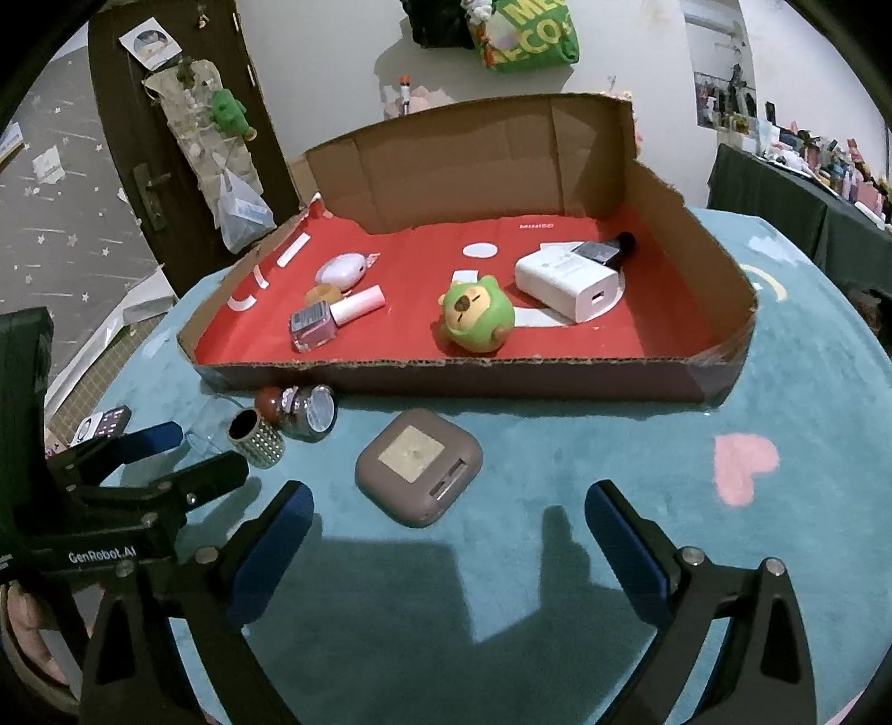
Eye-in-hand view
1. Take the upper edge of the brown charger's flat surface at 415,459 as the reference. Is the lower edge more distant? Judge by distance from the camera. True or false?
False
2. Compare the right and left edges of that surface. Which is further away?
Left
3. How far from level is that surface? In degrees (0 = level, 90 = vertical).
0 degrees
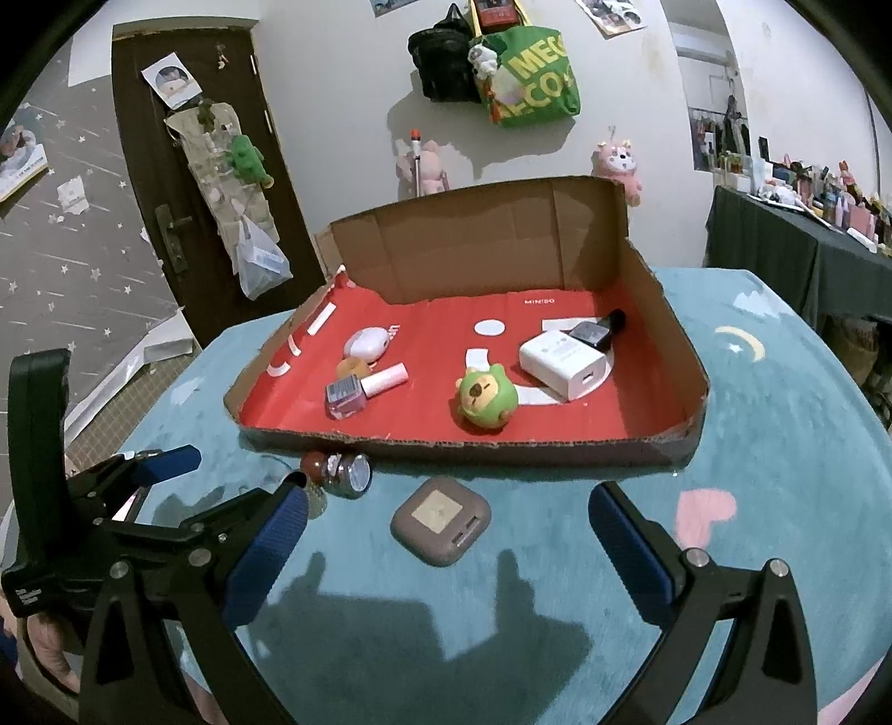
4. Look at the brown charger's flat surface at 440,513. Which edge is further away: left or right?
Left
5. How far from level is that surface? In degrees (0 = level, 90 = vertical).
1 degree
